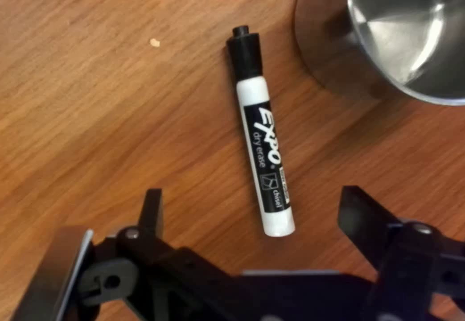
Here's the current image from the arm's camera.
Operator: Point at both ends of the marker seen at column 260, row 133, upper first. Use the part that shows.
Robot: column 240, row 26 and column 280, row 236
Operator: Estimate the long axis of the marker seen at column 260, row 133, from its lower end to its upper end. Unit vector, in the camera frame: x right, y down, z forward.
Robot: (-0.20, -0.96, -0.19)
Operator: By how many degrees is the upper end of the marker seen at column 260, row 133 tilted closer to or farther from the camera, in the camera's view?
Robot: 8 degrees closer.
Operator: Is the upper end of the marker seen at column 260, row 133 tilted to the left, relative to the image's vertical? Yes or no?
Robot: Yes.
